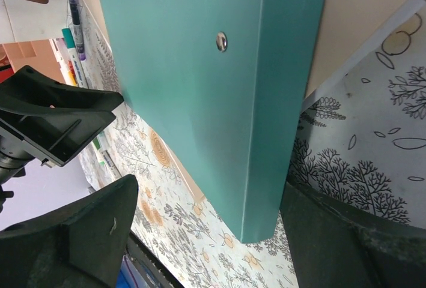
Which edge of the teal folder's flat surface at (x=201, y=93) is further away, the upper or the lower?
The lower edge
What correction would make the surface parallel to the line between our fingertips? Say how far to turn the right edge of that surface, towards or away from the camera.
Turn it 59° away from the camera
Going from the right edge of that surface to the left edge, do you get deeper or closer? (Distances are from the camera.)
Deeper
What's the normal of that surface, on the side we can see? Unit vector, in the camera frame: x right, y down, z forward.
(-0.85, 0.31, -0.43)
